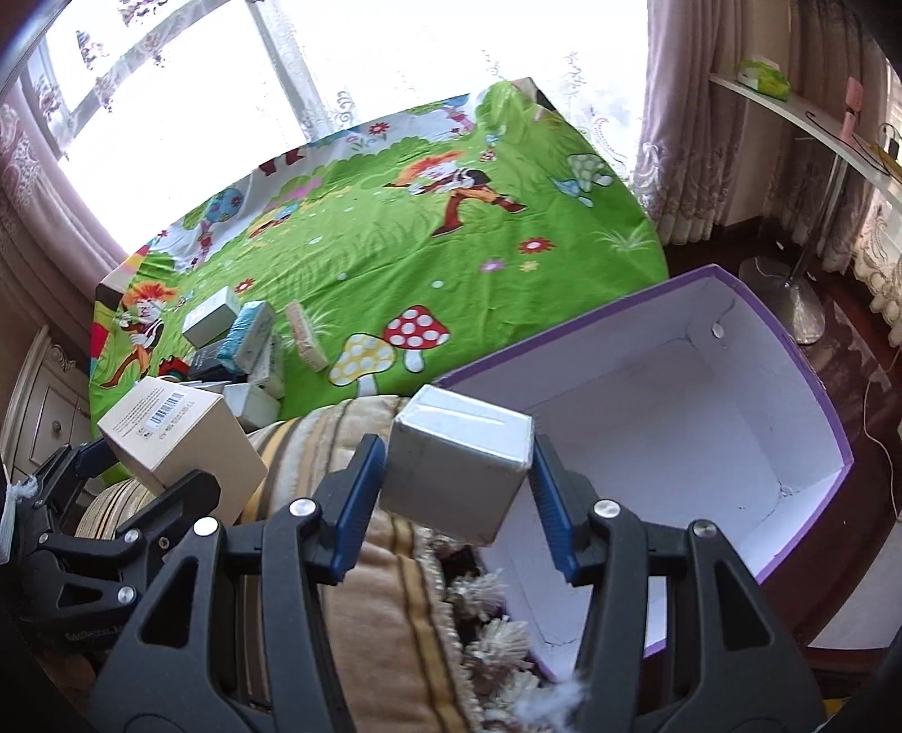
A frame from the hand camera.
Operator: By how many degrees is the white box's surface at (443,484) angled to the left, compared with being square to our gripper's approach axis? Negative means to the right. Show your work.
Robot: Normal (right, down, forward): [-0.28, 0.24, -0.93]
Fingers: [0.01, -0.30, 0.95]
Result: 16
